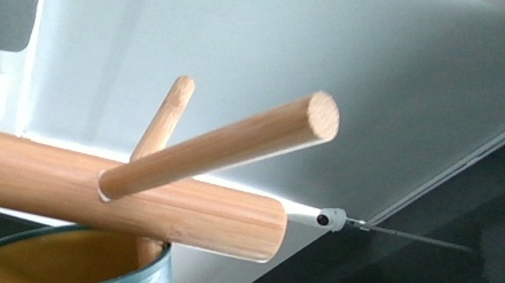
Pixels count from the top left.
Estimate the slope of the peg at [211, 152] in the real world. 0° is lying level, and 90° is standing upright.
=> 25 degrees
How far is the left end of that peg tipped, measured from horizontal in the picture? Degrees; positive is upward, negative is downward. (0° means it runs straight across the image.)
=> -17
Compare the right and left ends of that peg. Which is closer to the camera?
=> Right
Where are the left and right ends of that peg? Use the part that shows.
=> [97, 188] and [339, 113]
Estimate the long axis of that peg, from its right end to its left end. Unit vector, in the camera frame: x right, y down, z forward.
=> x=-0.79, y=0.22, z=0.57
